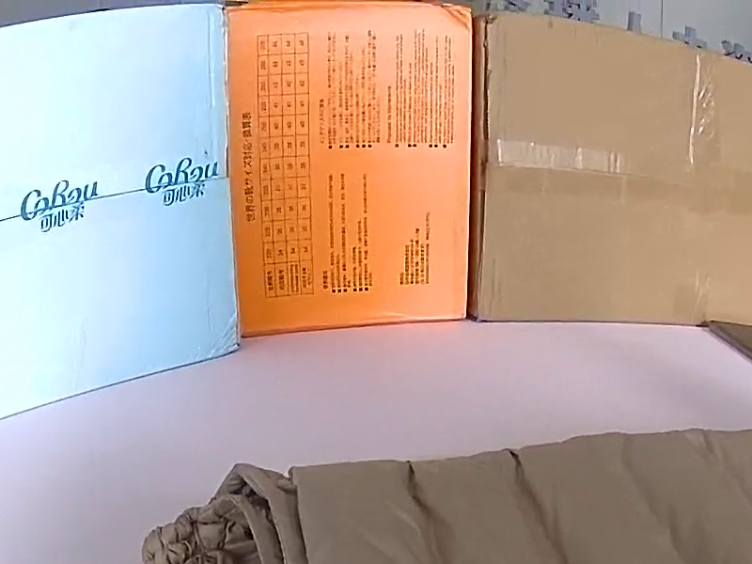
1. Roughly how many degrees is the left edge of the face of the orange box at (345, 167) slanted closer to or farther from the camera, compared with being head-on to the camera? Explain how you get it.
Normal (right, down, forward): [0.16, 0.16, -0.97]
Result: Closer to the camera by 7 deg
